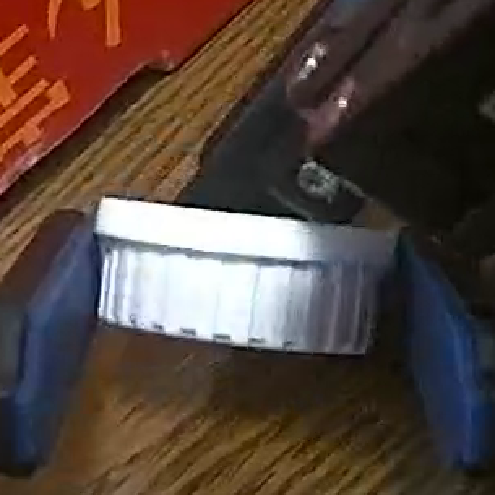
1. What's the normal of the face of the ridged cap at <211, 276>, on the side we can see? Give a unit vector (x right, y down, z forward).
[-0.32, 0.24, -0.92]
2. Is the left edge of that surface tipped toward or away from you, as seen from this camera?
Away from me.
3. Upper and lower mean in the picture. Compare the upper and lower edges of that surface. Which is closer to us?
The upper edge.
